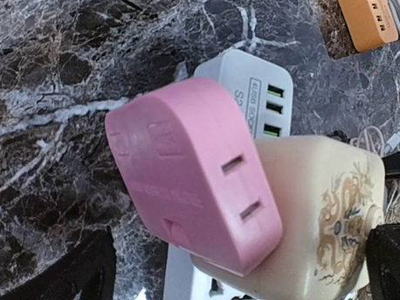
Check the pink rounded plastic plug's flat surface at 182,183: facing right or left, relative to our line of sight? left
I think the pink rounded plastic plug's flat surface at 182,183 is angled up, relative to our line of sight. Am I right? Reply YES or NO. NO
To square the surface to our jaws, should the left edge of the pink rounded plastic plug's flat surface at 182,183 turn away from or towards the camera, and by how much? turn it 42 degrees towards the camera
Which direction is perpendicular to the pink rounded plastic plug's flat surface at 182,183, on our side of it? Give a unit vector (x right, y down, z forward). x=-0.74, y=0.39, z=-0.54
